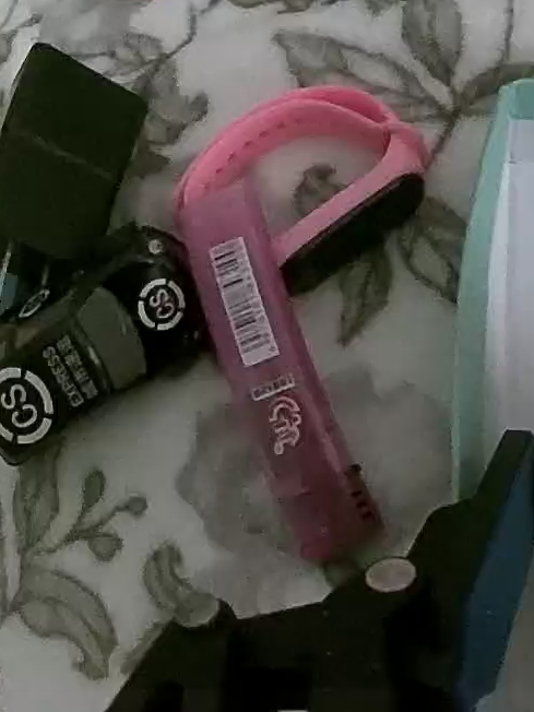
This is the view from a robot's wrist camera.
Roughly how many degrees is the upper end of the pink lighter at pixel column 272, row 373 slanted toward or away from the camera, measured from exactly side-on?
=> Away by 7°
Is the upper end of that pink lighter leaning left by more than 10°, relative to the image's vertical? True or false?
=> True
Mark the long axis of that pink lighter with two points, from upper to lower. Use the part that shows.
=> column 216, row 187 and column 349, row 550
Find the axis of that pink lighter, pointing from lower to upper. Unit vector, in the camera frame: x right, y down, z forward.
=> x=-0.34, y=-0.93, z=0.13
